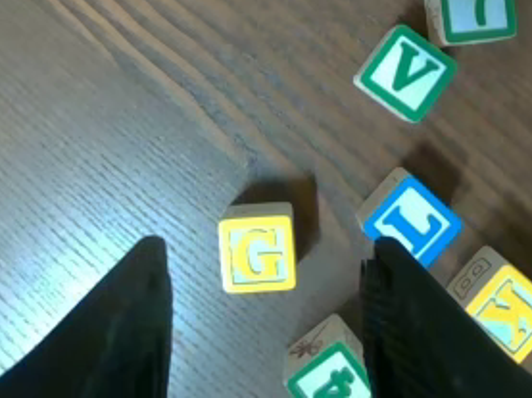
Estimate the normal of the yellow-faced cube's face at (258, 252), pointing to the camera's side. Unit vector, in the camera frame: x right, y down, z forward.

[-0.06, 0.18, -0.98]

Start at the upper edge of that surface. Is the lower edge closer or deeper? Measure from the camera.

deeper

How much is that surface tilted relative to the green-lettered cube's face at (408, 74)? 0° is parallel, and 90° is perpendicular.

1°

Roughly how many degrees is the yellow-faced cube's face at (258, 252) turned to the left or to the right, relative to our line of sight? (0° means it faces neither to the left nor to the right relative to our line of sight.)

4° to the left

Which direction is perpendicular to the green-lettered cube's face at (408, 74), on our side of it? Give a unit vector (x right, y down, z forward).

[-0.06, 0.17, -0.98]

